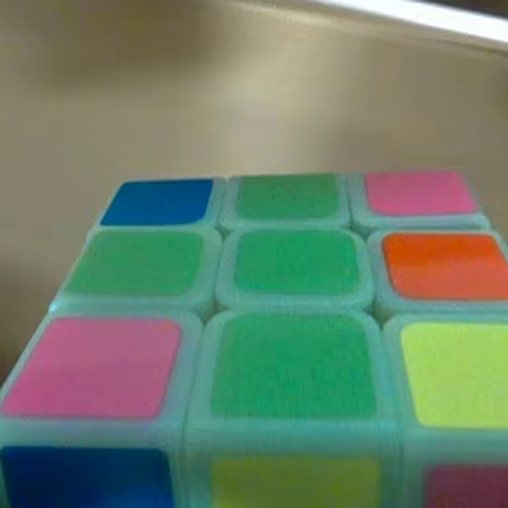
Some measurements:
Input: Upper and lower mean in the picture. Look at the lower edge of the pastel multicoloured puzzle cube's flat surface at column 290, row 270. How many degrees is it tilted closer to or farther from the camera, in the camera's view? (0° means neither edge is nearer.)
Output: closer by 55 degrees
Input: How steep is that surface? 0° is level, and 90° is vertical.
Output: 75 degrees
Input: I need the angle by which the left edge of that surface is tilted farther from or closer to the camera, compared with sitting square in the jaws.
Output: farther by 3 degrees
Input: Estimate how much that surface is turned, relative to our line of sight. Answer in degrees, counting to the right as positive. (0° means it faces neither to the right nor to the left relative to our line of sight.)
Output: -4
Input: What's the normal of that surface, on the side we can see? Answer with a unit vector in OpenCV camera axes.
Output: [-0.07, -0.83, -0.55]
